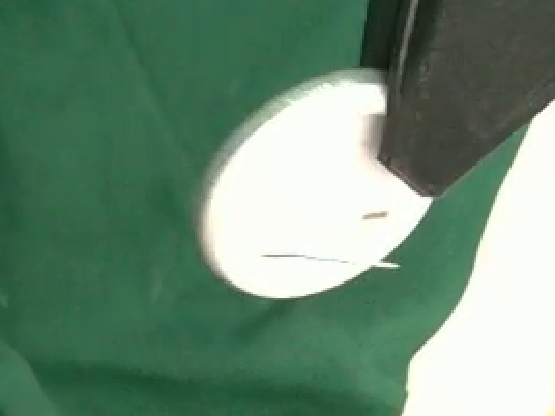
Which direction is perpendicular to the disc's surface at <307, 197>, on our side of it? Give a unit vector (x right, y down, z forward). [0.33, 0.57, -0.75]
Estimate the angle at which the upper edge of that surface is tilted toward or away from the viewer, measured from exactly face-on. toward by 37°
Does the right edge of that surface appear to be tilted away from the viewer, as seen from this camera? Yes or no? yes
